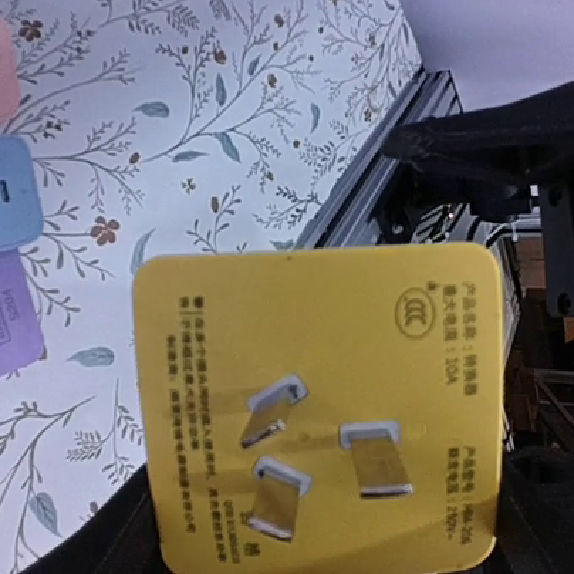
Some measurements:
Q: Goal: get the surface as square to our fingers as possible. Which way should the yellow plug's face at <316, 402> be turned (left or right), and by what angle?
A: Turn it 2 degrees left
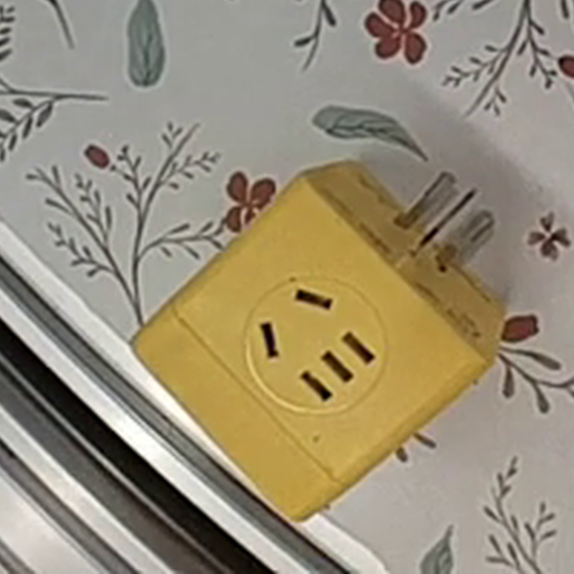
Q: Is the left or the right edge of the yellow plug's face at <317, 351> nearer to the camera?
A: Right
